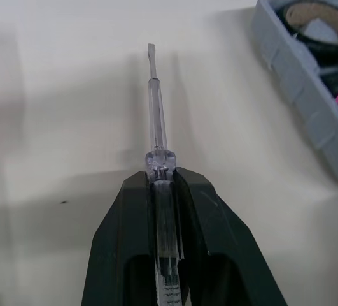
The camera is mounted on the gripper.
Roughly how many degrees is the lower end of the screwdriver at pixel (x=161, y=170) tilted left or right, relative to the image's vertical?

5 degrees right.

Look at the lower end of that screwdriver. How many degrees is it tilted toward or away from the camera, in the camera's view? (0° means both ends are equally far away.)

34 degrees toward.

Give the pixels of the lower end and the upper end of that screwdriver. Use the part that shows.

(x=172, y=305) and (x=150, y=44)

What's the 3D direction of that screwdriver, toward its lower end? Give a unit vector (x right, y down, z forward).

[0.09, 0.86, -0.50]

